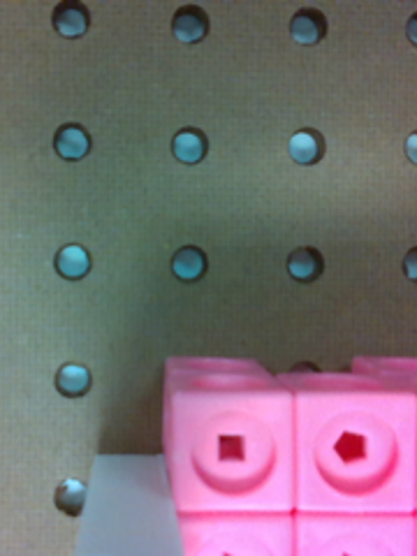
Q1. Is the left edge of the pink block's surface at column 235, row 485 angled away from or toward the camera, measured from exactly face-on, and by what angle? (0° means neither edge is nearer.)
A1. 7° toward the camera

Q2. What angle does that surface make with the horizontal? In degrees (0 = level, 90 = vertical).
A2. 4°

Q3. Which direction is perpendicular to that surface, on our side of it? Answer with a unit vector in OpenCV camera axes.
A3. [0.09, -0.01, -1.00]

